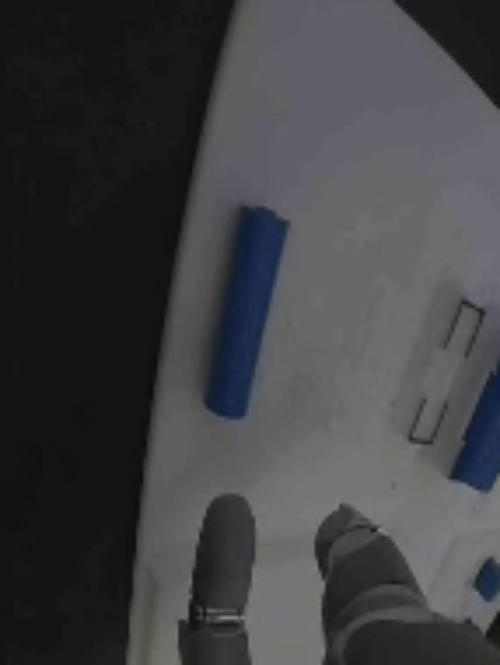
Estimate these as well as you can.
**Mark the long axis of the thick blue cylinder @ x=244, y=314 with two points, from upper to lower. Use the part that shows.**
x=267, y=209 and x=224, y=417

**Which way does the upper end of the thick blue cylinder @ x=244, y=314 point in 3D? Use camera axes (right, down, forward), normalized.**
[0.24, -0.95, -0.18]

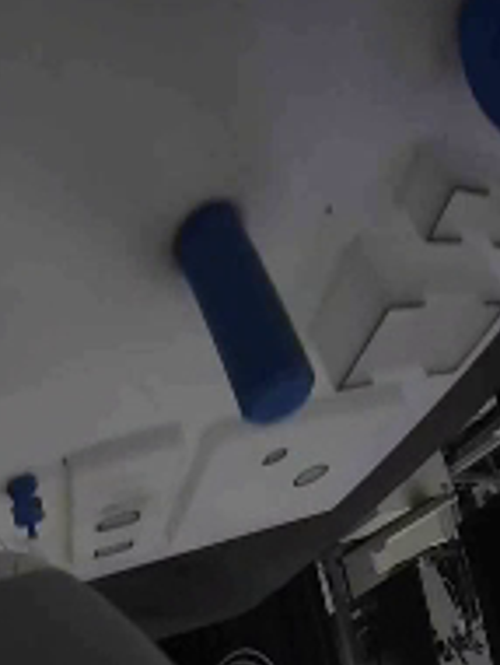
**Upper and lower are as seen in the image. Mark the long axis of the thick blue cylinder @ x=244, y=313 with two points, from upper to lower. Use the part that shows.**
x=196, y=212 and x=285, y=418

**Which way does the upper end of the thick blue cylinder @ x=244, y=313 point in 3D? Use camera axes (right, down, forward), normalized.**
[-0.41, -0.81, 0.43]

